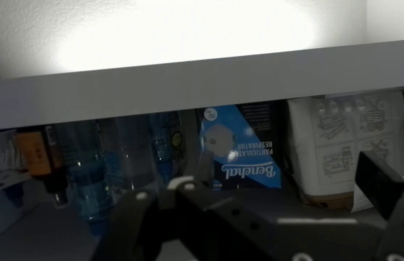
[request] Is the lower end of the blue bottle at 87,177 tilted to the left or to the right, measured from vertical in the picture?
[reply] Right
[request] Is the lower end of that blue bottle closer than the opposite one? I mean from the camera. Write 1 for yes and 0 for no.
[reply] 0
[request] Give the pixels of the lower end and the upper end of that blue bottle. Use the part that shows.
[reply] 102,233 and 72,121
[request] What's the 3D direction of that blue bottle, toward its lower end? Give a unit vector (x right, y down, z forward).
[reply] x=0.12, y=0.95, z=0.27
